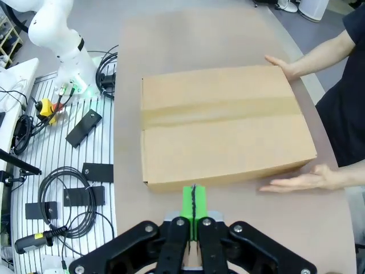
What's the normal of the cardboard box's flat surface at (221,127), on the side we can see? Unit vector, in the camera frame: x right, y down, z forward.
(-0.04, -0.44, -0.90)

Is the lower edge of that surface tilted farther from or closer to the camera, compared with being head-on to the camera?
Closer.

